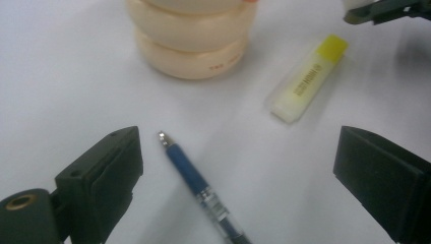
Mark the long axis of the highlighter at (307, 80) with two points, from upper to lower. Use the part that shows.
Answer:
(340, 38) and (278, 117)
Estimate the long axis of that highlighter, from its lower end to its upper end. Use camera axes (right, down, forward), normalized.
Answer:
x=0.63, y=-0.65, z=0.43
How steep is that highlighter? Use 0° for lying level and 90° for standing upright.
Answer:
0°
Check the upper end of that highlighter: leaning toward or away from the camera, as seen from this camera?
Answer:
away
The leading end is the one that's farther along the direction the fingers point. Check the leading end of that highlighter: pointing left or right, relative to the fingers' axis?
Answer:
right
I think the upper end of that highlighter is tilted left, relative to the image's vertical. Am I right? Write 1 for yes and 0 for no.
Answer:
0
